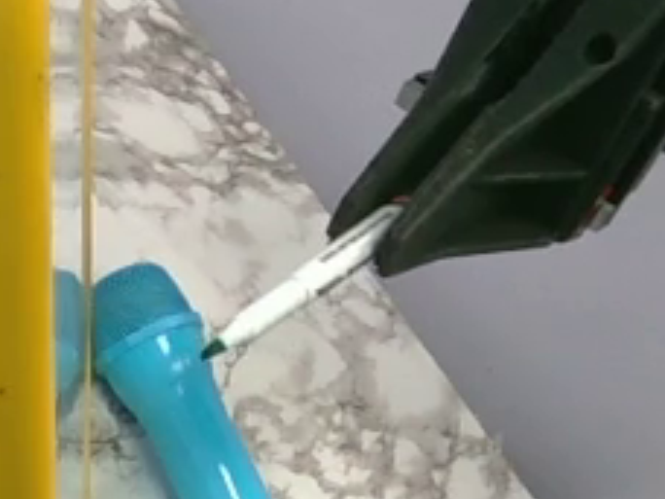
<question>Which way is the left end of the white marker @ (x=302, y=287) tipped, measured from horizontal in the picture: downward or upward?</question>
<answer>Downward.</answer>
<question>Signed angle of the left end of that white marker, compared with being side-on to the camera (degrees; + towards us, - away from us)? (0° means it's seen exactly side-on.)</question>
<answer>35</answer>
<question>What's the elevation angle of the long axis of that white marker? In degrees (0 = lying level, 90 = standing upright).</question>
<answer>32°.</answer>
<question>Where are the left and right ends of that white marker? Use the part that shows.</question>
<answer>(x=204, y=359) and (x=403, y=212)</answer>
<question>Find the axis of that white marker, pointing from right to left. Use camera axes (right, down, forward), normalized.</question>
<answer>(-0.65, 0.47, -0.60)</answer>
